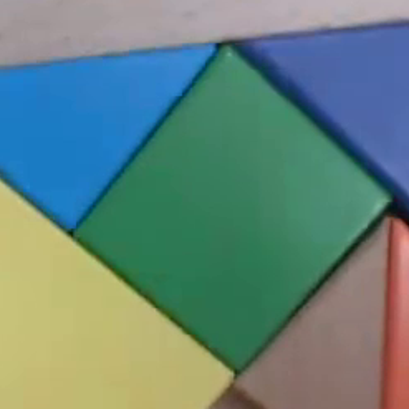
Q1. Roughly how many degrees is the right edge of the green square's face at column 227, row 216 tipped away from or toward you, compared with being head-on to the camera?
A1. 19° away from me

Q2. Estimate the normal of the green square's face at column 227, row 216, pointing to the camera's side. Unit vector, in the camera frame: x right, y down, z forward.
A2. [0.29, 0.08, -0.95]

